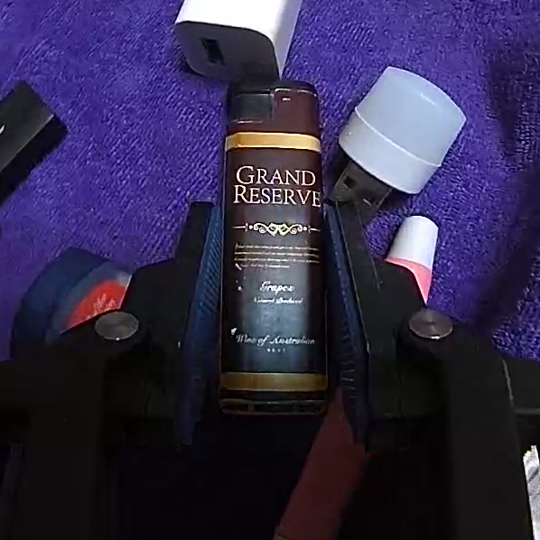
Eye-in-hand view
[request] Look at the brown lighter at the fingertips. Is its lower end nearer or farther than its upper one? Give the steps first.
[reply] Ends: lower <275, 413>; upper <272, 80>
Axis, upper to lower (right, down, forward): x=0.00, y=0.98, z=-0.21
Result: nearer
